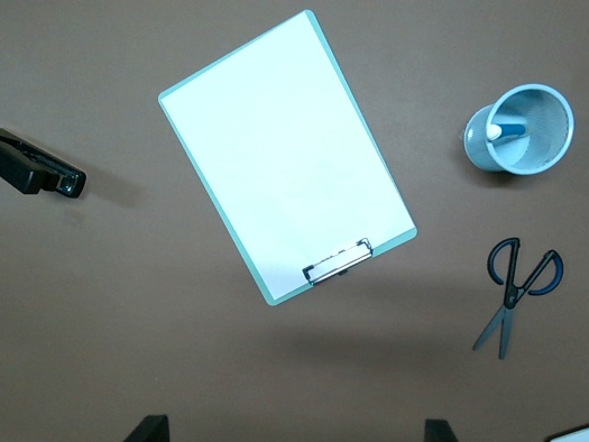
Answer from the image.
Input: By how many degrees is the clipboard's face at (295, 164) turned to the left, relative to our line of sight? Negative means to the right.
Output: 8
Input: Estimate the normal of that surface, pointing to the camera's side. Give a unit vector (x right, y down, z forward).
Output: [-0.14, 0.06, -0.99]
